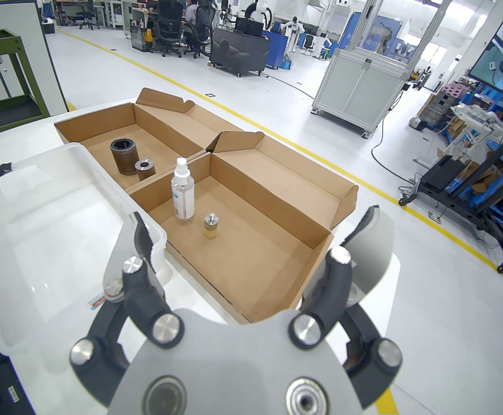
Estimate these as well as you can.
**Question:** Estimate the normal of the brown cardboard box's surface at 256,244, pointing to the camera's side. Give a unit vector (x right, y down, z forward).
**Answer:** x=0.18, y=-0.61, z=-0.77

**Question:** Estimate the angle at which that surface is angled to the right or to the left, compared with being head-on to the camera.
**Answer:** 13° to the right

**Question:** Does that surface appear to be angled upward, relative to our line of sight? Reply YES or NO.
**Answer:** YES

